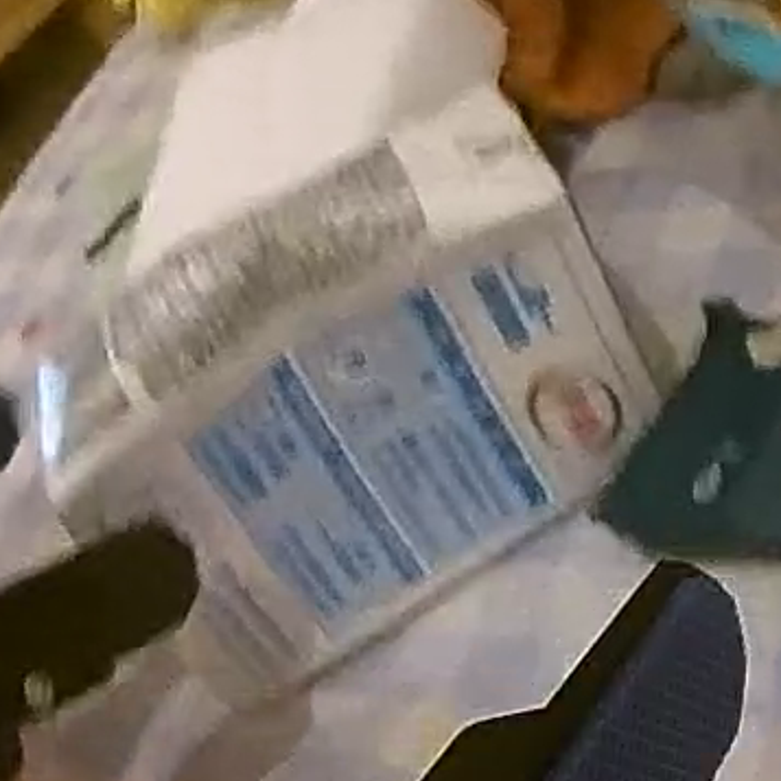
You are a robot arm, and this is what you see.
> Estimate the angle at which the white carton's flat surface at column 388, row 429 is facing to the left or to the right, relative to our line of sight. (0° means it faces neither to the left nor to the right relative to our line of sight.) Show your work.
Normal (right, down, forward): [0.20, 0.56, -0.80]
Result: 14 deg right
